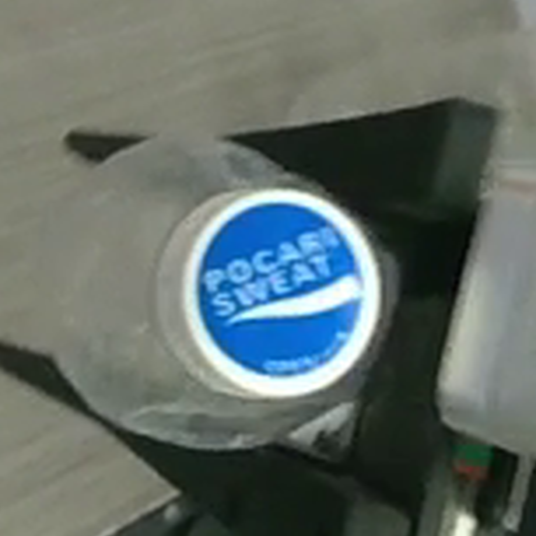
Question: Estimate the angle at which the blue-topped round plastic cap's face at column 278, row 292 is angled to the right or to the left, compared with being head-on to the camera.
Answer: 6 degrees to the right

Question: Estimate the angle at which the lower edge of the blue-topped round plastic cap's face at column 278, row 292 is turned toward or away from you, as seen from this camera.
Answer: 0 degrees

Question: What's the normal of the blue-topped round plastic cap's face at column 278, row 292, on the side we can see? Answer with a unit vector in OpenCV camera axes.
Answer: [0.10, -0.02, -0.99]

